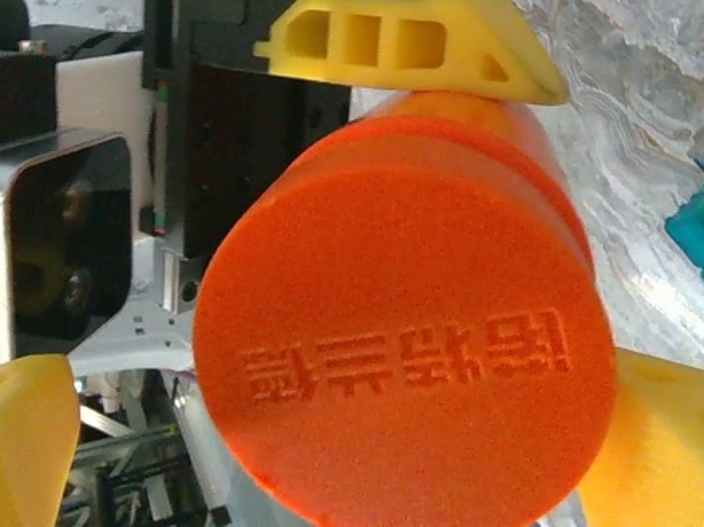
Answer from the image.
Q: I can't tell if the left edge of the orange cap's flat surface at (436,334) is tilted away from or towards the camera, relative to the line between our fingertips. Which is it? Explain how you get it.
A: Normal (right, down, forward): (-0.14, 0.41, -0.90)
Line between the fingertips: (1.00, -0.02, 0.06)
Result: Away from the camera
